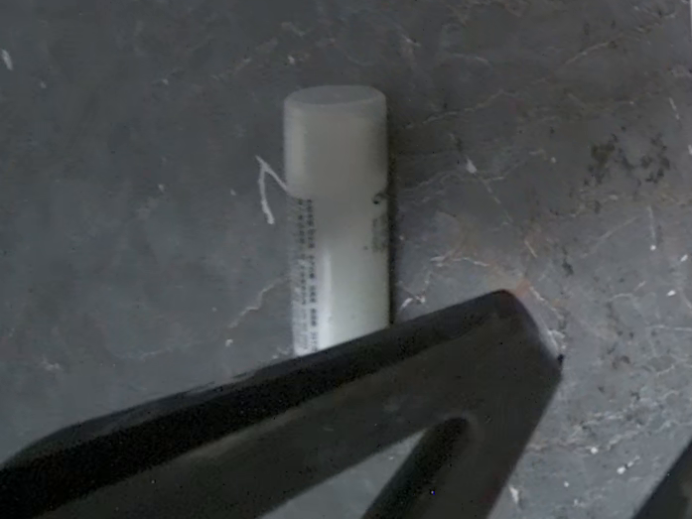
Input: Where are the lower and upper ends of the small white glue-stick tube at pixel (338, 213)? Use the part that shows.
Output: (339, 345) and (336, 85)
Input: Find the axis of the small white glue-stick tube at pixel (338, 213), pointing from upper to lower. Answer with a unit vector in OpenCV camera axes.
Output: [0.08, 0.92, 0.39]
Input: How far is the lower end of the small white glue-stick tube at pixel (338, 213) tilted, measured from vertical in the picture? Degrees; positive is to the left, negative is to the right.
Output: -1
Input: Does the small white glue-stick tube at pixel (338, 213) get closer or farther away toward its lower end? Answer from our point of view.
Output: farther away
